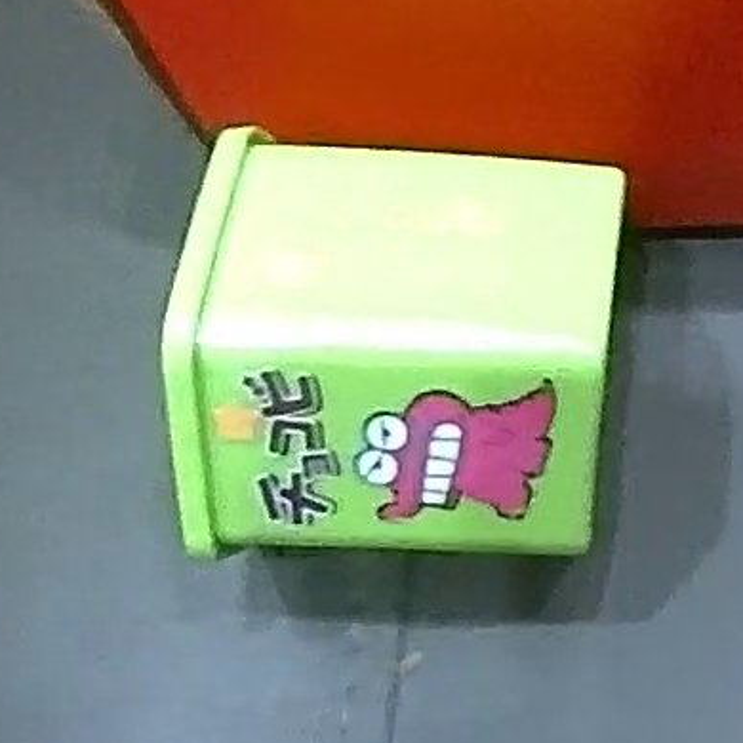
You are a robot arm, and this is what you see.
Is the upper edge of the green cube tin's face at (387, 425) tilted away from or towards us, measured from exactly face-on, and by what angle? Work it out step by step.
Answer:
Normal (right, down, forward): x=-0.15, y=0.50, z=-0.85
Result: Towards by 32 degrees
